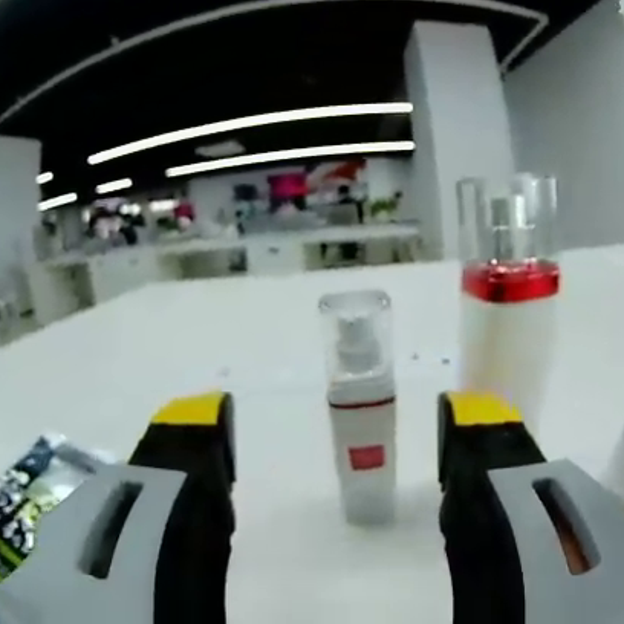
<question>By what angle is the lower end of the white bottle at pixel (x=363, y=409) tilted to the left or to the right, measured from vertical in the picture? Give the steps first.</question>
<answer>Ends: lower (x=369, y=524); upper (x=355, y=292)
Result: 3° to the right</answer>
